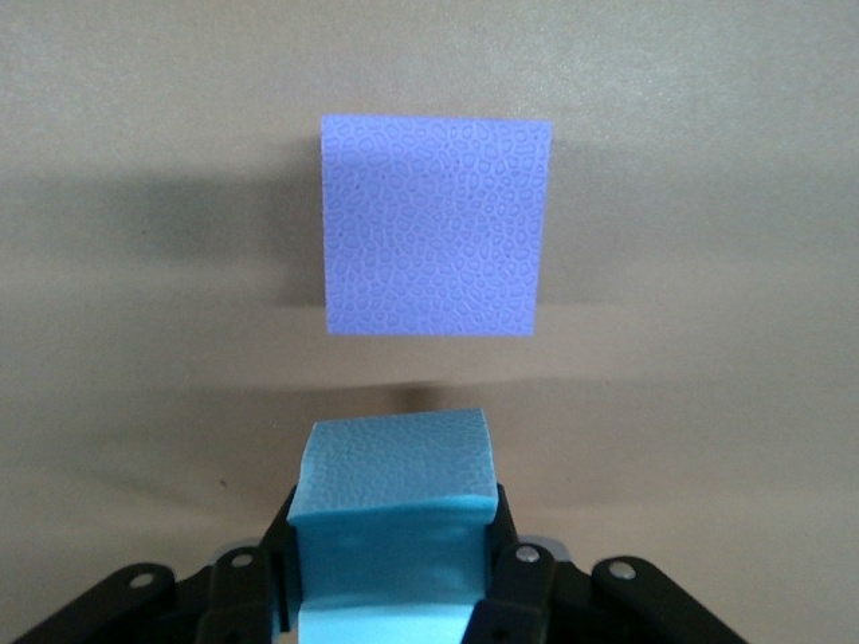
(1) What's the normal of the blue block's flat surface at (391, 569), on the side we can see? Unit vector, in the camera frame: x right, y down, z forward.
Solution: x=0.04, y=0.13, z=-0.99
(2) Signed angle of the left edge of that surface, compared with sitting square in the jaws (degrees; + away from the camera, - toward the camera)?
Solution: -2
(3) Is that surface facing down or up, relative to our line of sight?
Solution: Down.
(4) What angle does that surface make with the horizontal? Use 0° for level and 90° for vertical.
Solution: 10 degrees.
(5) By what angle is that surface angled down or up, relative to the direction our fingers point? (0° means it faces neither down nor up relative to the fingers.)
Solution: 1 degree down.
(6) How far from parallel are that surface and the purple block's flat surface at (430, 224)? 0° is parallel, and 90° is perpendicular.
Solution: 10 degrees.
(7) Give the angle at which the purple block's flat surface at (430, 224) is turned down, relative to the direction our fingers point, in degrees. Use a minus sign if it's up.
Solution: 11
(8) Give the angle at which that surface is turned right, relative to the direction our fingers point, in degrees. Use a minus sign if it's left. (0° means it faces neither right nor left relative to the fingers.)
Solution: 2
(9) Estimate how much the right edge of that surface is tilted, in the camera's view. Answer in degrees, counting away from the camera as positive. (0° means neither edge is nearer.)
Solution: 2
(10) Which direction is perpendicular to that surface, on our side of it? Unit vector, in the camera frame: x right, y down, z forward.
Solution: x=0.03, y=0.30, z=-0.95
